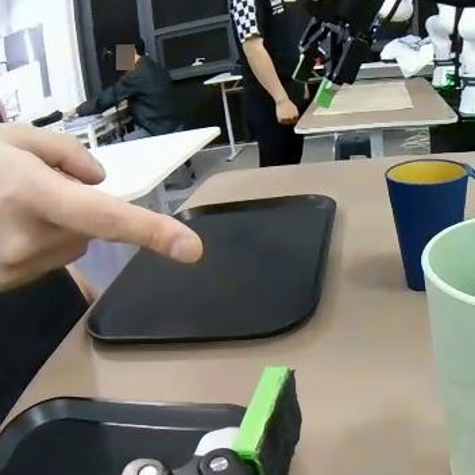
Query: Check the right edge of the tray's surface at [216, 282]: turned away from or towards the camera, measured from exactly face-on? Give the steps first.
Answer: Normal (right, down, forward): [-0.20, -0.90, -0.39]
Result: Towards.
